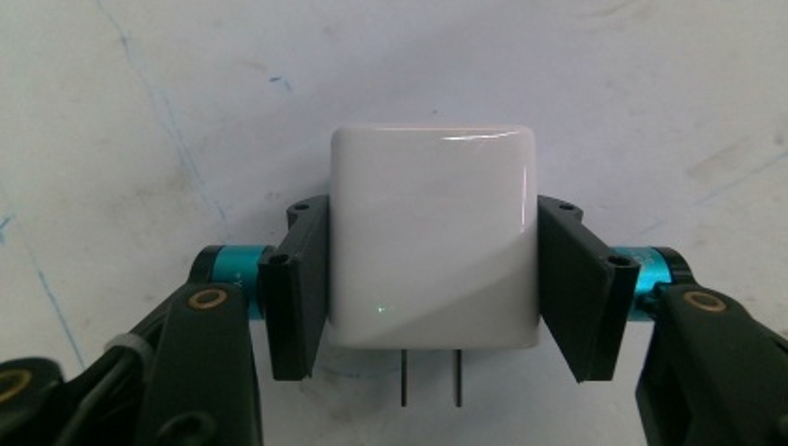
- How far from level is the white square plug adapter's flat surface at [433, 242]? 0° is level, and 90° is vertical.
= 4°.
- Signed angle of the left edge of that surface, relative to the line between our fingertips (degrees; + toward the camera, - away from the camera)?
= -2
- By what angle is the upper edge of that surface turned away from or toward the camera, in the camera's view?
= 1° away.
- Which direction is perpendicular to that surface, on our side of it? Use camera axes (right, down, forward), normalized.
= (-0.03, -0.07, -1.00)
